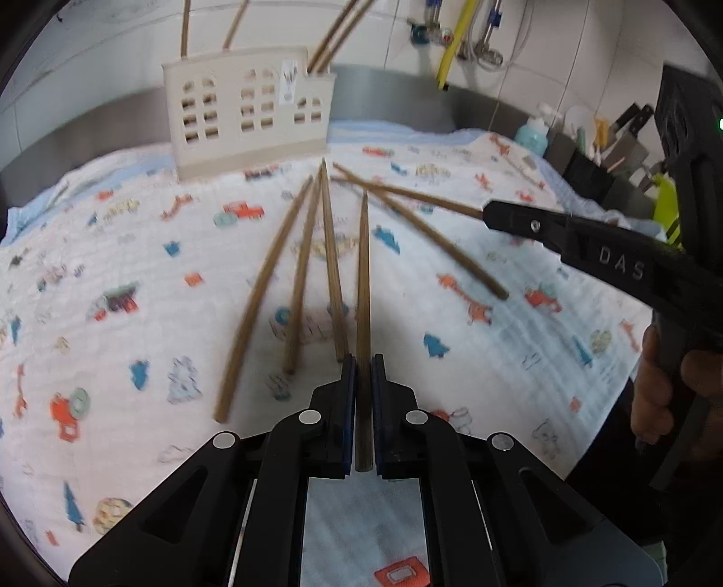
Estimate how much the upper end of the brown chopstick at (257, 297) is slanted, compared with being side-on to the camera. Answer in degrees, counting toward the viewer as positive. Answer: -43
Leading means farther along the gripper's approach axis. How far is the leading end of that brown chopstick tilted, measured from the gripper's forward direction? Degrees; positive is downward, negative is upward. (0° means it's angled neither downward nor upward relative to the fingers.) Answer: -35
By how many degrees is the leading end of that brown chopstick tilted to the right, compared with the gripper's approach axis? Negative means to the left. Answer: 5
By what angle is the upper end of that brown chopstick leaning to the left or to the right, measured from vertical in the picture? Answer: 20° right
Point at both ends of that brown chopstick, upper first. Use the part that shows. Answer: (310, 175) and (219, 422)
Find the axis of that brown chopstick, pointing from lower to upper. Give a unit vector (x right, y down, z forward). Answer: [0.07, -0.77, 0.63]
